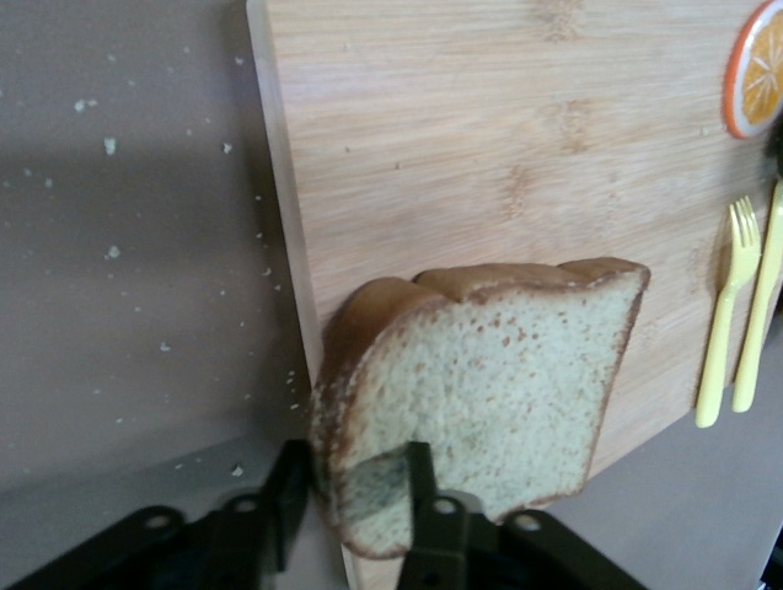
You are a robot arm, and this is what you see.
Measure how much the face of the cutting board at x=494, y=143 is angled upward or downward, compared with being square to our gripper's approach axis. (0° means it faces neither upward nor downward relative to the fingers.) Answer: 16° down
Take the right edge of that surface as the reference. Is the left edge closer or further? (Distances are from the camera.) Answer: closer
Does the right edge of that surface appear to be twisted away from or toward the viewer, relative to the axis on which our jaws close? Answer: away
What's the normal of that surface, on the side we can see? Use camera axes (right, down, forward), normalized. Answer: (0.49, 0.32, -0.81)
